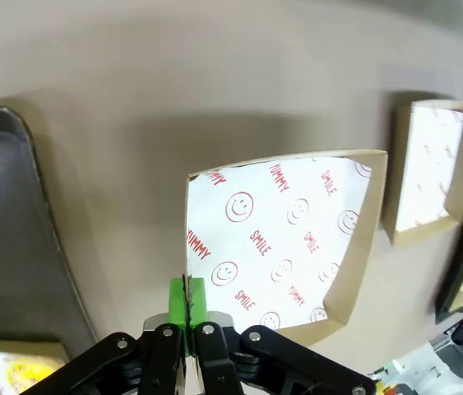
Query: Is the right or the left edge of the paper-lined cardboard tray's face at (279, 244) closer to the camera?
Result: Left
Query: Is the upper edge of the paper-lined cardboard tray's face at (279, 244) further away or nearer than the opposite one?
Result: Nearer
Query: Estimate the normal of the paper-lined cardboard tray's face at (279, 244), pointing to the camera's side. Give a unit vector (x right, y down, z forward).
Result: [0.42, 0.27, -0.87]
